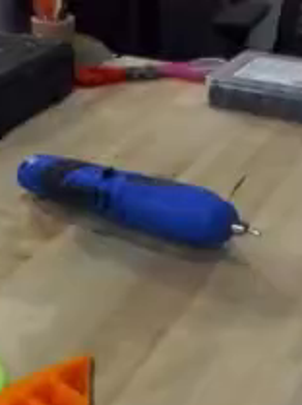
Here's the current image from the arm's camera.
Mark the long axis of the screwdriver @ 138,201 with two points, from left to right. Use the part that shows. 19,166 and 257,237
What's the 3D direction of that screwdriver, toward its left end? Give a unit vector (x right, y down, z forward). x=-0.85, y=-0.26, z=0.45
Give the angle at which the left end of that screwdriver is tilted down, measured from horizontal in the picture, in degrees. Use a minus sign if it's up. -17
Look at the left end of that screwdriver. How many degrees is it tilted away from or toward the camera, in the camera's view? 29° away from the camera
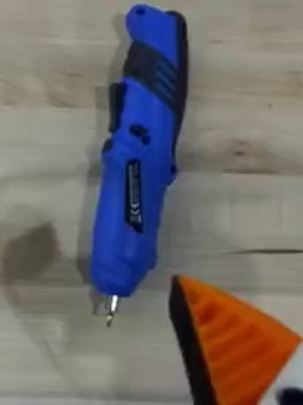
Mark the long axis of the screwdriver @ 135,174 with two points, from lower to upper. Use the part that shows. 109,326 and 164,6
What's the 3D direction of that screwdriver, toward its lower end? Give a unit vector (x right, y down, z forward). x=-0.16, y=0.98, z=-0.10
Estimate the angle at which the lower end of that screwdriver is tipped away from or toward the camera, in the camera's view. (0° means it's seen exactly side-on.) 9° toward the camera
